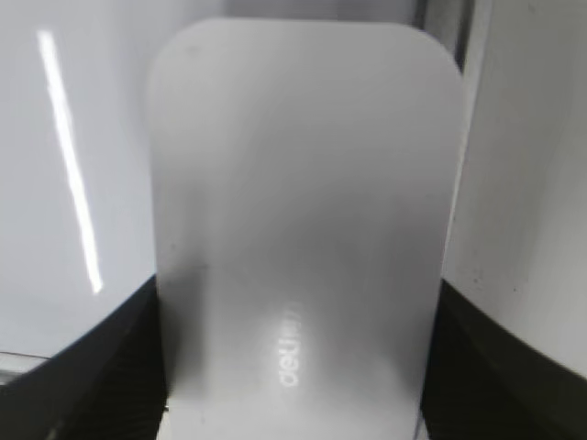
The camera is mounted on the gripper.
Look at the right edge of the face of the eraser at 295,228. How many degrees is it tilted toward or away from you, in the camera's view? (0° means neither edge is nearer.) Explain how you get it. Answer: Normal (right, down, forward): [-0.05, 0.30, -0.95]
Result: Toward by 2°
